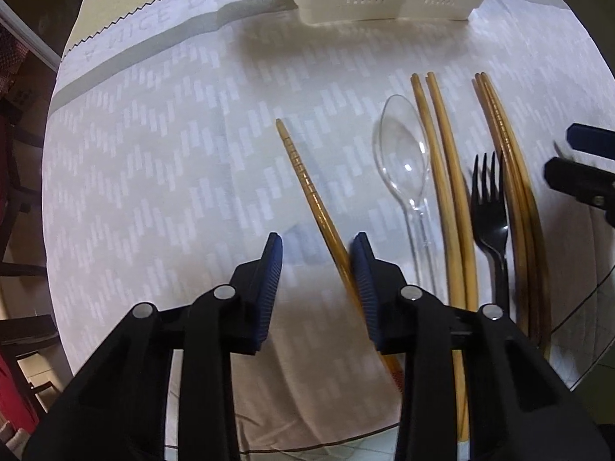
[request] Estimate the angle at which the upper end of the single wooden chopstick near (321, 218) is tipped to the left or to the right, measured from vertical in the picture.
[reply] 24 degrees left.
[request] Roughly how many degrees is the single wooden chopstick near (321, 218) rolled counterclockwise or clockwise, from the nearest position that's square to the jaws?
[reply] 27 degrees CCW.
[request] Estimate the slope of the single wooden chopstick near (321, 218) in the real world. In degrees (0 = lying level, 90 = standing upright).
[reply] 0 degrees.
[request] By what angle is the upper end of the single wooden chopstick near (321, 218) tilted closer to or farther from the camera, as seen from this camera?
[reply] 4 degrees farther.
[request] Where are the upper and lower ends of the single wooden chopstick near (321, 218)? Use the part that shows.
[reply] (278, 118) and (366, 316)
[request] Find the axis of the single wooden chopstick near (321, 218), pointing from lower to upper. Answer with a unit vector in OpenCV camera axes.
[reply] [-0.40, -0.92, 0.04]
